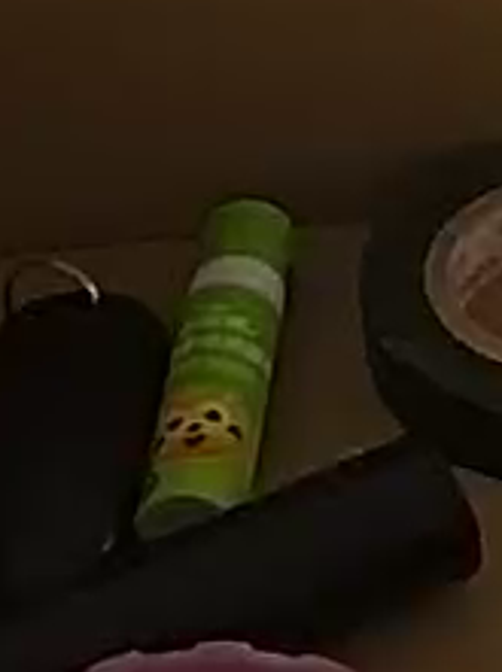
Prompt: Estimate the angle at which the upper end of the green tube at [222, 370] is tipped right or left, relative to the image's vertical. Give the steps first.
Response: Ends: upper [254, 198]; lower [190, 542]
Result: 11° right

